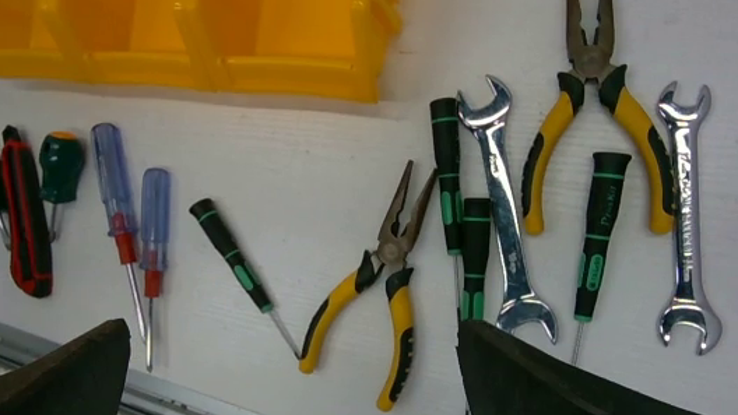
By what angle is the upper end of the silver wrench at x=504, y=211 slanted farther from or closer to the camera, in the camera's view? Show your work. Ends: upper x=478, y=78; lower x=530, y=345
Axis, lower to upper (right, down, forward): [-0.17, -0.98, 0.13]
Result: 5 degrees farther from the camera
